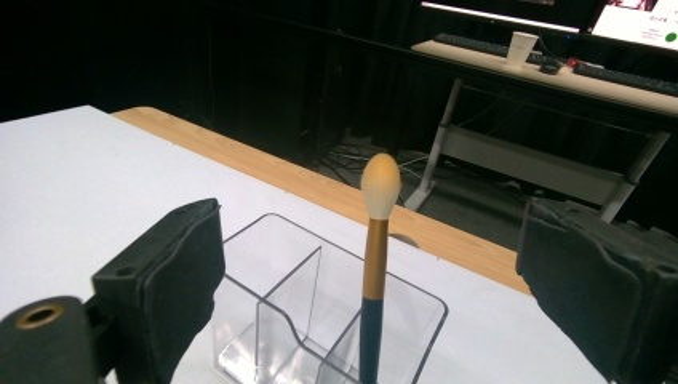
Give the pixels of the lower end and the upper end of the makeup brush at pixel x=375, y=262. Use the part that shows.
x=367, y=383 and x=383, y=154
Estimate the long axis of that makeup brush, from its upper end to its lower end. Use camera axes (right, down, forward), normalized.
x=-0.06, y=0.99, z=0.10
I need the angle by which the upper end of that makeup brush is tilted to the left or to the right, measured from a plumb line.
13° to the left.
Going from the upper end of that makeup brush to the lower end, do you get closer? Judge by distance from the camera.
No.
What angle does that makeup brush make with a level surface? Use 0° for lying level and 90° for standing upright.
63°.
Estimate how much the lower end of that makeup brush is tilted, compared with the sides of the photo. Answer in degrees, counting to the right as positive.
-4
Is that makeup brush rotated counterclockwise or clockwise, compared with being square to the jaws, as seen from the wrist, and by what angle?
3° clockwise.
